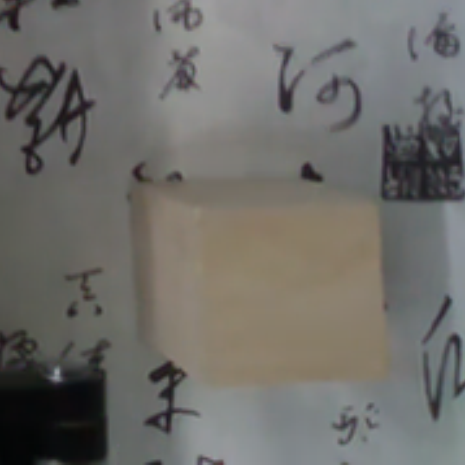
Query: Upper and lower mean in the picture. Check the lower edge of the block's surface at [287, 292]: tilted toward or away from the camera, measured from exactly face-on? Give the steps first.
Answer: Normal (right, down, forward): [0.39, 0.16, -0.91]
Result: Away from the camera
